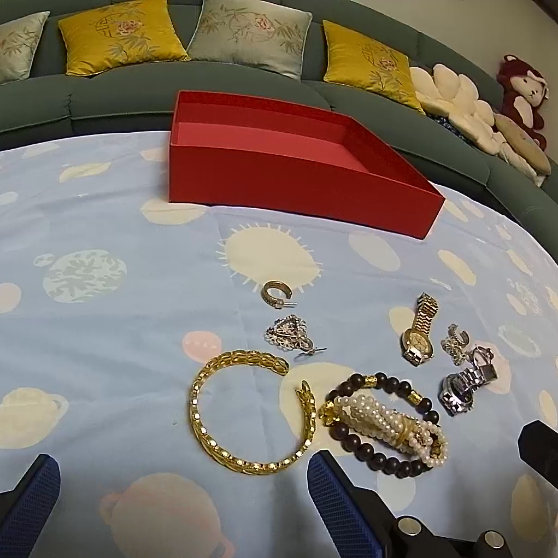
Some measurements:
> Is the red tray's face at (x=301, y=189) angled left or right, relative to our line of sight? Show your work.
Normal (right, down, forward): [0.16, 0.69, -0.71]
Result: Right
